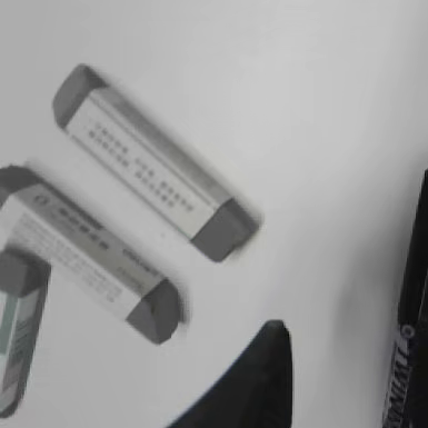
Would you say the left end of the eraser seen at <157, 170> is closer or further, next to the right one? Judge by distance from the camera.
Further

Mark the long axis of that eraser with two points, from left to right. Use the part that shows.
<60, 82> and <241, 245>

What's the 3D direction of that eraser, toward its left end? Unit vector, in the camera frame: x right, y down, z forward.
(-0.73, -0.68, 0.08)

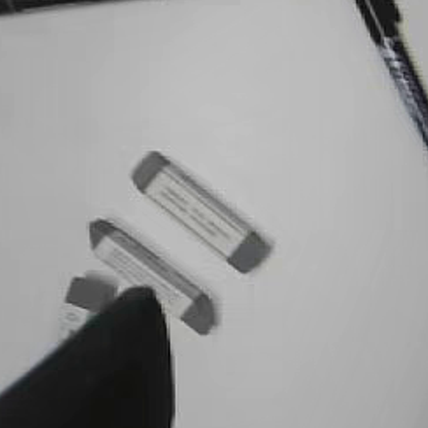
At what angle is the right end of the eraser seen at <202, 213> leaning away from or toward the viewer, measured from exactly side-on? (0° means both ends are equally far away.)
Toward by 7°

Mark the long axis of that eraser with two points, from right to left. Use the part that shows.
<261, 262> and <141, 162>

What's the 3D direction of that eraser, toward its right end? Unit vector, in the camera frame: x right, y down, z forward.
(0.75, 0.65, -0.11)

